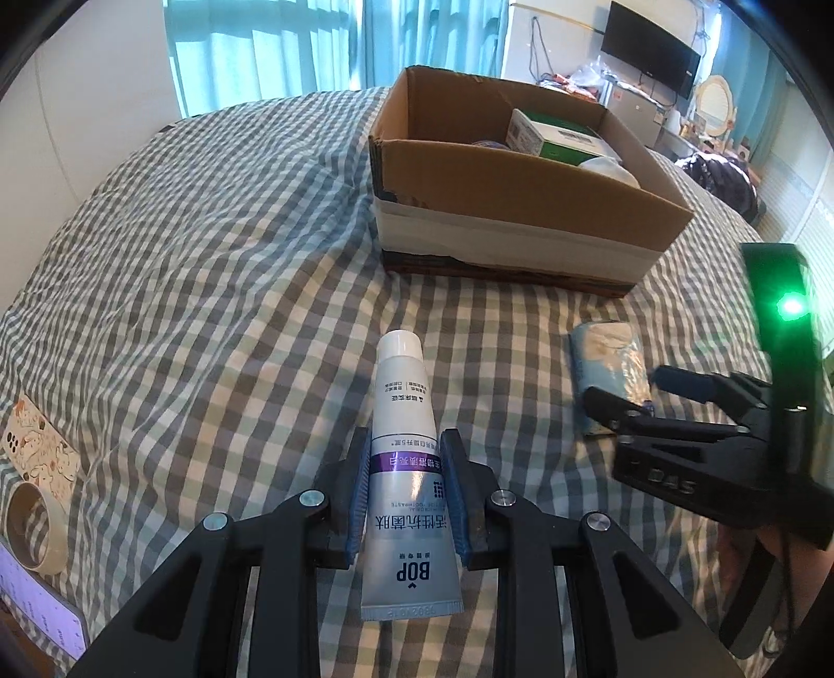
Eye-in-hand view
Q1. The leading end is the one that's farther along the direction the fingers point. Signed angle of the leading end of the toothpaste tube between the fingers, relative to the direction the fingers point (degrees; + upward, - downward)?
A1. 34

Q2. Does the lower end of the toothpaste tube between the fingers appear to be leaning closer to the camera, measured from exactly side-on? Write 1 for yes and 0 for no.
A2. 1

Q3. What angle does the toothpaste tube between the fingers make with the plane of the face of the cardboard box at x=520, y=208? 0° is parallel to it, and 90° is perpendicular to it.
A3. 75 degrees

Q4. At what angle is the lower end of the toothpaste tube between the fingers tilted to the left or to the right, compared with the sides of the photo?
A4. 2 degrees to the right

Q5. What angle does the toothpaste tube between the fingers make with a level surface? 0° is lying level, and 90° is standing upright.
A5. 11 degrees

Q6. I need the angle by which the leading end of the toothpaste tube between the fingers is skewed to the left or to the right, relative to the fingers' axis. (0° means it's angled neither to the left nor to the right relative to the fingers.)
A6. 2 degrees to the left

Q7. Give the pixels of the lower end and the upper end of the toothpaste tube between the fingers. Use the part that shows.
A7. x=413, y=620 and x=401, y=330

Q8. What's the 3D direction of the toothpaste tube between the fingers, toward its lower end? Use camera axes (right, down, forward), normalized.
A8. x=0.06, y=0.72, z=-0.69

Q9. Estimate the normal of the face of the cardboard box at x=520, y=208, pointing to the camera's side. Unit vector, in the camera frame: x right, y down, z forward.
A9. x=-0.04, y=0.87, z=-0.50

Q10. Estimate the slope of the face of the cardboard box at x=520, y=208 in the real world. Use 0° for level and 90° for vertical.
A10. 86 degrees

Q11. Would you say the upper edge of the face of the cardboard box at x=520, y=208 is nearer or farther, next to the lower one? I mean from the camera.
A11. Nearer

